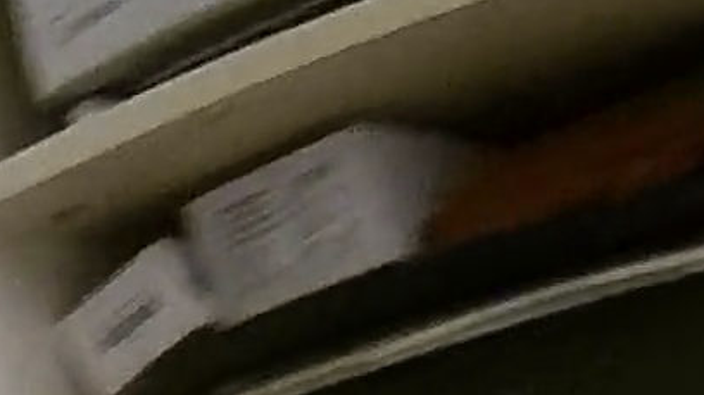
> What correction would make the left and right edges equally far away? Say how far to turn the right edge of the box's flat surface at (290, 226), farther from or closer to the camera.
Turn it farther from the camera by 31 degrees
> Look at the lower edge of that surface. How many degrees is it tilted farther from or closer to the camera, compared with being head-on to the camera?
Closer to the camera by 4 degrees
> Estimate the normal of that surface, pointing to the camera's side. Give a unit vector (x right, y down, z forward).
(-0.47, -0.09, -0.88)
